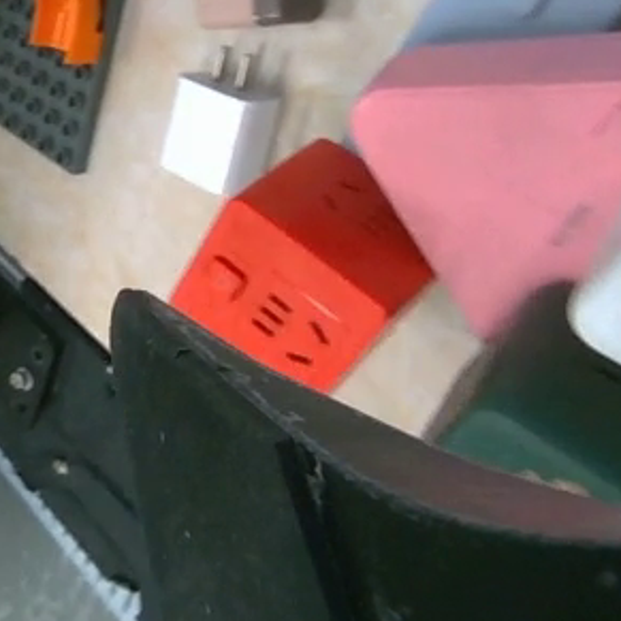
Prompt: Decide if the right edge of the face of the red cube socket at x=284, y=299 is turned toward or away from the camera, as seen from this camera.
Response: toward the camera

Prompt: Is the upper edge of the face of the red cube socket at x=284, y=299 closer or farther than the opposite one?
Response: closer

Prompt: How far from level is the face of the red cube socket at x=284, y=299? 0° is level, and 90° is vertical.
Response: 16°

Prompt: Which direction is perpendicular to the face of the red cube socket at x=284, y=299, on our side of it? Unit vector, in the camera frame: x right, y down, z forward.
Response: [-0.45, 0.43, -0.78]

